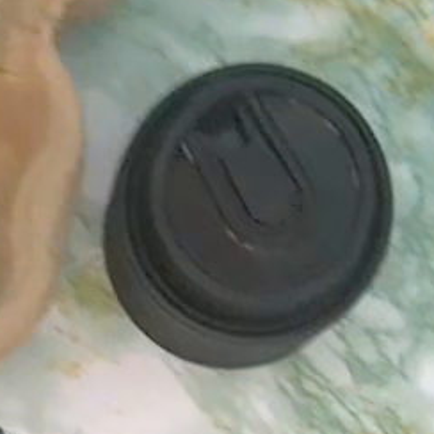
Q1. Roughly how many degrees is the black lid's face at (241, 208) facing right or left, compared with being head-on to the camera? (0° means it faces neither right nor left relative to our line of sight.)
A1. 11° right

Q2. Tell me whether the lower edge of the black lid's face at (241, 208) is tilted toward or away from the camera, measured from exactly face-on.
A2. toward

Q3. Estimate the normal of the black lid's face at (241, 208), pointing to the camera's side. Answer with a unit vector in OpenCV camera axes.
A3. x=0.16, y=-0.24, z=-0.96

